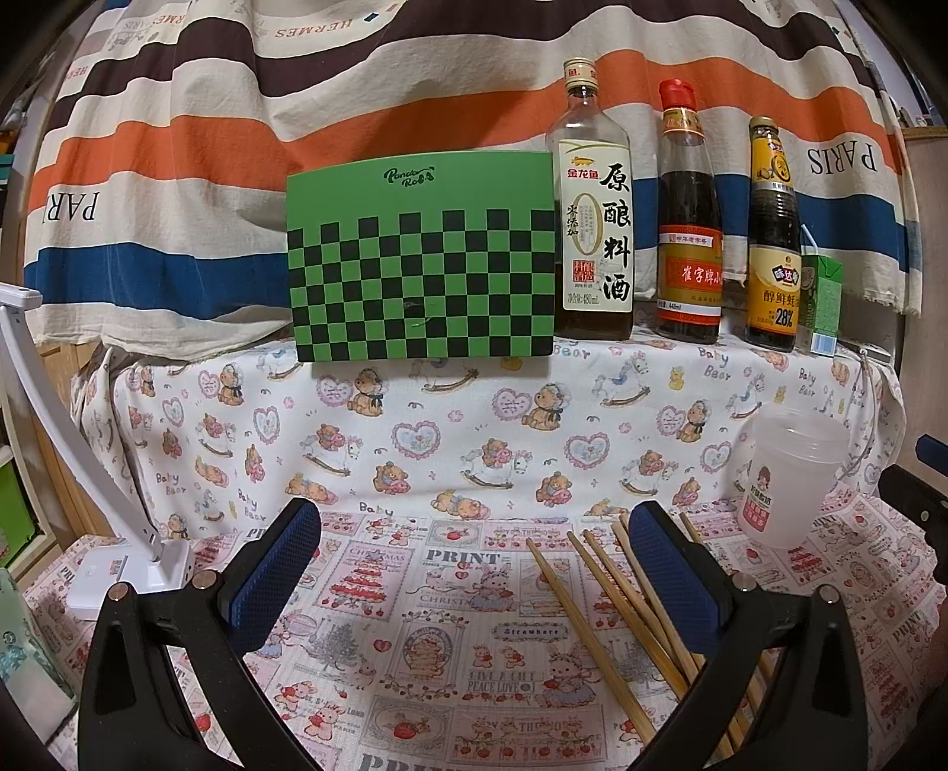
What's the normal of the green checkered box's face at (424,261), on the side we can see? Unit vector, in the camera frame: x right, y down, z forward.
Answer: (-0.02, 0.33, -0.94)
